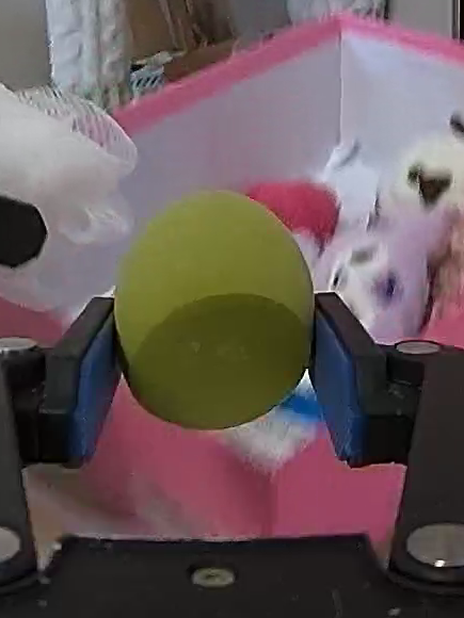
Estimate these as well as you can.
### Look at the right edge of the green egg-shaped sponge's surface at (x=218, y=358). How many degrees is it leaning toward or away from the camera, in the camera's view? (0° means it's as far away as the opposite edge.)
away by 6°

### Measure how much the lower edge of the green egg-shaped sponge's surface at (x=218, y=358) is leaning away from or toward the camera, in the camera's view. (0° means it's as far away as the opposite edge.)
away by 28°

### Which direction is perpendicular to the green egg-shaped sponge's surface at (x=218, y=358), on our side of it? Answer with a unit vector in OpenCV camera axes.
x=0.10, y=0.42, z=-0.90

